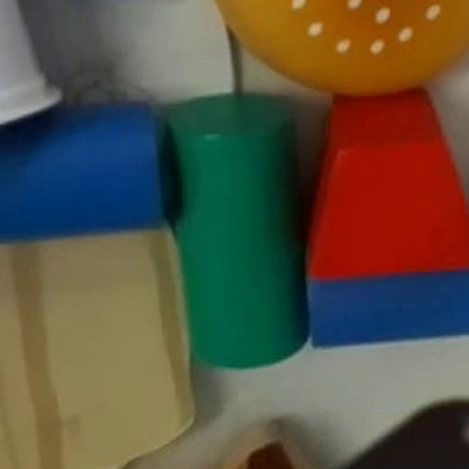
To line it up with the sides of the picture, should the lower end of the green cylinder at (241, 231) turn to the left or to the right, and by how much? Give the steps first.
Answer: Ends: lower (249, 367); upper (233, 94)
Result: Turn it 3° to the left
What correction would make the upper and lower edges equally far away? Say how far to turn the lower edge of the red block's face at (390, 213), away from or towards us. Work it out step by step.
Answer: Normal (right, down, forward): (-0.03, 0.39, -0.92)
Result: Turn it 22° towards us
